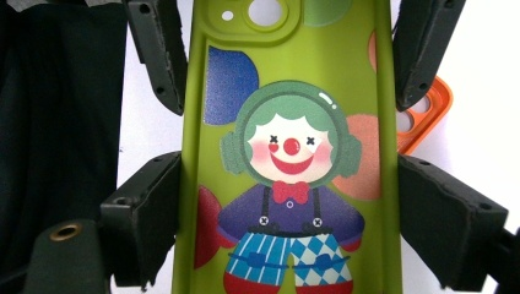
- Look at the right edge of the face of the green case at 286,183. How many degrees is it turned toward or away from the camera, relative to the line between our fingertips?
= 0 deg
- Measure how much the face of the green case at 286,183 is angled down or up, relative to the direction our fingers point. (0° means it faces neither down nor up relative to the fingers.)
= 29 deg up
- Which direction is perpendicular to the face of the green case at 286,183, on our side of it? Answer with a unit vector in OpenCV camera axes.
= x=0.01, y=-0.19, z=-0.98
